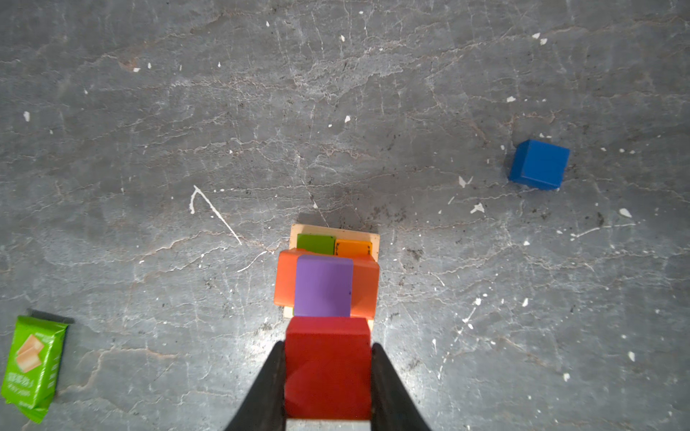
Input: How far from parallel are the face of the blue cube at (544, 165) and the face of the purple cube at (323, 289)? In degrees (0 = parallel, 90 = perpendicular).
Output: 1 degree
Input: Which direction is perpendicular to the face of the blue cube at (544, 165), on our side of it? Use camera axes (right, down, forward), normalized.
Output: [-0.04, -0.02, -1.00]
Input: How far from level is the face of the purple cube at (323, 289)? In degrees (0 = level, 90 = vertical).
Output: 1 degree
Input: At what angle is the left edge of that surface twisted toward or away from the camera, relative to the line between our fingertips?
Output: 5 degrees away
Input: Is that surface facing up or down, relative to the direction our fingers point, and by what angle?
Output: 29 degrees up
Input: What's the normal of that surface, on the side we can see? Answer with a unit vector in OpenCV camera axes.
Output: [-0.02, -0.03, -1.00]
